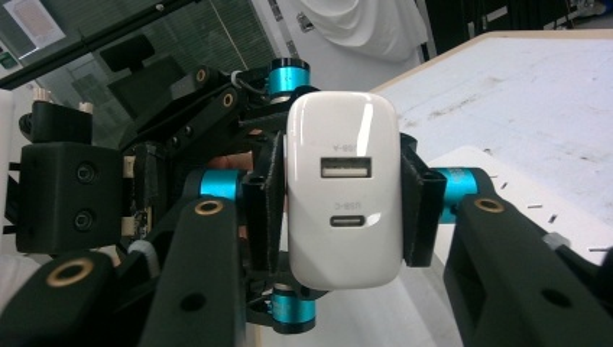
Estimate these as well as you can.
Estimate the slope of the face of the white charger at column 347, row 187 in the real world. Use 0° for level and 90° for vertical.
62 degrees.
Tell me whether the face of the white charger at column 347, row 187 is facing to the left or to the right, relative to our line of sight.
Right.
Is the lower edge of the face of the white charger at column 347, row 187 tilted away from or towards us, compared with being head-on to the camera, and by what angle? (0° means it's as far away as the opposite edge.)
Towards by 1 degree.
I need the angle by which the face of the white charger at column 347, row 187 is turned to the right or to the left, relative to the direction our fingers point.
Right by 5 degrees.
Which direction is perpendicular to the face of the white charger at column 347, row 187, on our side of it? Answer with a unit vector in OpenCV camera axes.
(0.09, -0.06, -0.99)
